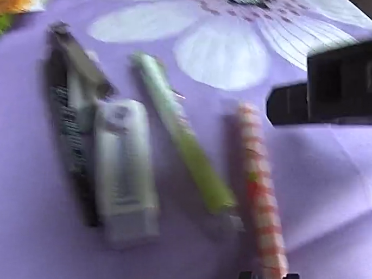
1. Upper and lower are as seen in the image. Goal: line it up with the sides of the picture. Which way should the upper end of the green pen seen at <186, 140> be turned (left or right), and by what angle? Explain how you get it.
Ends: upper <140, 50>; lower <235, 230>
Result: Turn it 28° right.
